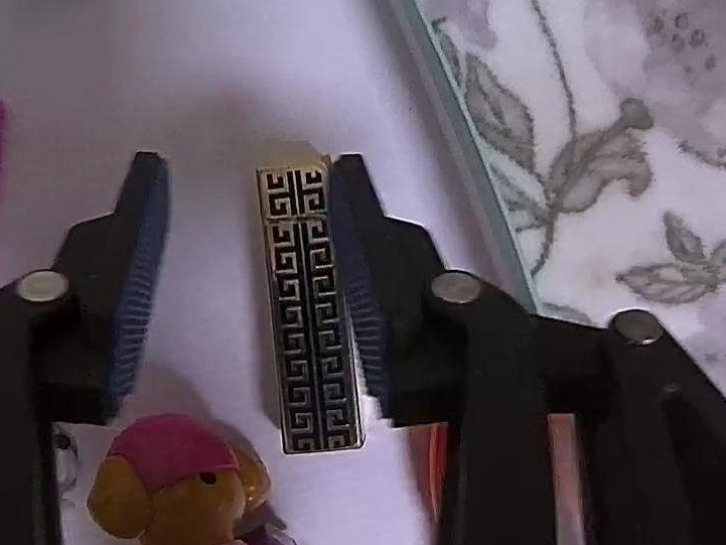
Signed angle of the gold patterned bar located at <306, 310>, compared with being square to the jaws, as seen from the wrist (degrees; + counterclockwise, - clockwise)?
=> 8
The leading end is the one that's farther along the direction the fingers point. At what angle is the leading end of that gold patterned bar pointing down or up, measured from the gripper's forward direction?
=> 48 degrees up.
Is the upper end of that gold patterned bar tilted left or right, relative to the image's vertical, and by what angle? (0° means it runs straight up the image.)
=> 7 degrees left.
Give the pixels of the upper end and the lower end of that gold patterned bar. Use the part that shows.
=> <287, 163> and <324, 454>
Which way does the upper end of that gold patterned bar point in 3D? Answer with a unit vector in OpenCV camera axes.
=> [-0.15, -0.99, 0.02]
